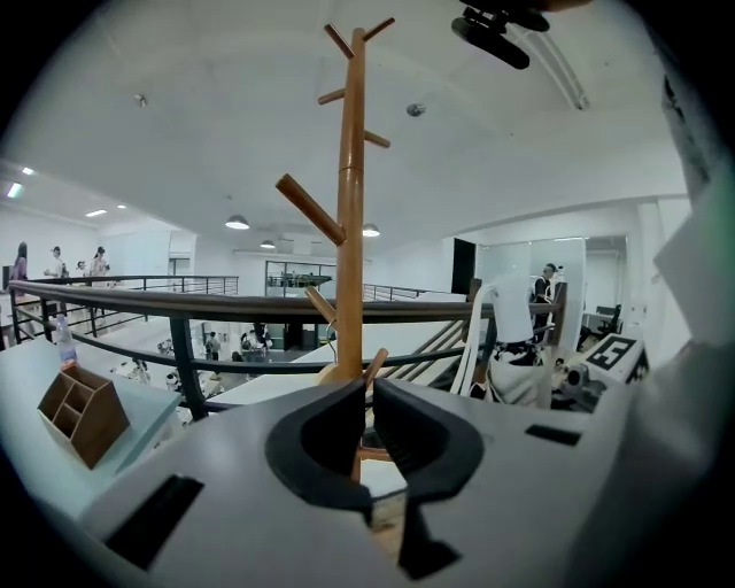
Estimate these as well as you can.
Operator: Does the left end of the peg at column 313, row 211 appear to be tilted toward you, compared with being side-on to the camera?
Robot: Yep.
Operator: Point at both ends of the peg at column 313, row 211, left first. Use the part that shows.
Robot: column 280, row 178 and column 344, row 241
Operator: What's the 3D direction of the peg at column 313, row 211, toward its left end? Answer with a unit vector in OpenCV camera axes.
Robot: x=-0.53, y=-0.44, z=-0.73
